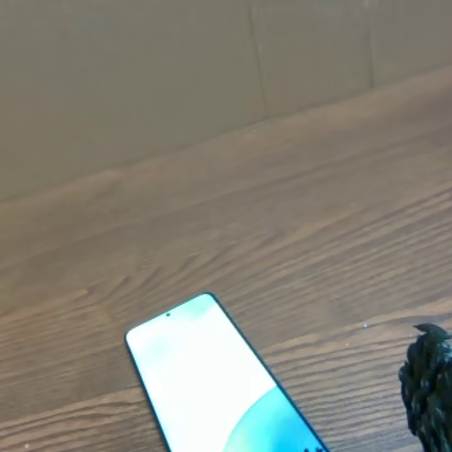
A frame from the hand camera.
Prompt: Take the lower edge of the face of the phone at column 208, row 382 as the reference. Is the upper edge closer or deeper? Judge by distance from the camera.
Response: Deeper.

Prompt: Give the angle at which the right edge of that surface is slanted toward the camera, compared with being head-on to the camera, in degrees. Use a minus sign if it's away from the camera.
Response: 17

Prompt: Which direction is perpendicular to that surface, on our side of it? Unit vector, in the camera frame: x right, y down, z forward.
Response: [-0.23, -0.79, -0.57]

